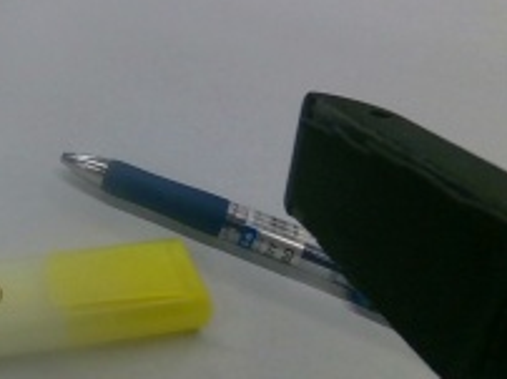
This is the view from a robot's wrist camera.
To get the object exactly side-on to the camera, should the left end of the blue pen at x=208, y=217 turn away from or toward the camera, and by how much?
turn it away from the camera by 4 degrees

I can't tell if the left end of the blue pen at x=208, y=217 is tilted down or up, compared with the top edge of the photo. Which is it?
up

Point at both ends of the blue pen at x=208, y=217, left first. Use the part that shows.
x=63, y=154 and x=394, y=298

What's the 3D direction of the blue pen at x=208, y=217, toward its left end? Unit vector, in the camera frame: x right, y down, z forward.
[-0.92, -0.37, -0.11]

